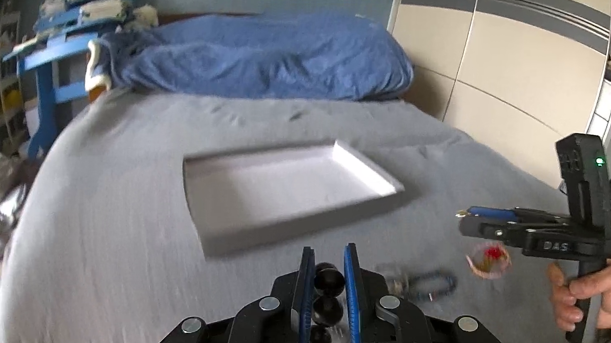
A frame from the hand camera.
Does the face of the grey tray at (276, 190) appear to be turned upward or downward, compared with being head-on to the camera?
upward
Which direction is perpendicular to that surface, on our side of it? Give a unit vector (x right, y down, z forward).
x=0.12, y=-0.87, z=-0.49
